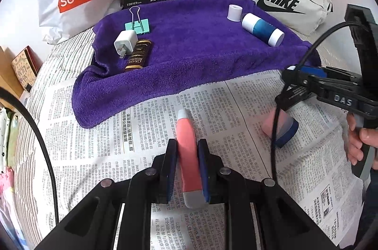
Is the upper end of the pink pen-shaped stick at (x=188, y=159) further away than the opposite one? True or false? True
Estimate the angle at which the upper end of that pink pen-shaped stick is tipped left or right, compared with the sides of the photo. Left by 7 degrees
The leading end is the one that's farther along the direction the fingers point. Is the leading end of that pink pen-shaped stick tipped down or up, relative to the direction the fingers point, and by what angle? Up by 36 degrees
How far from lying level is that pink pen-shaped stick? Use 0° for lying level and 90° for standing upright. 4 degrees
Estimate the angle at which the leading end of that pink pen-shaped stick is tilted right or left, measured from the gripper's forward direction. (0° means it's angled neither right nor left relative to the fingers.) Left by 7 degrees
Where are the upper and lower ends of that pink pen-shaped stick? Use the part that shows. (x=183, y=109) and (x=194, y=208)
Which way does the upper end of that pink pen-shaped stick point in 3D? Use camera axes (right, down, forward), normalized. [-0.11, -0.85, 0.52]
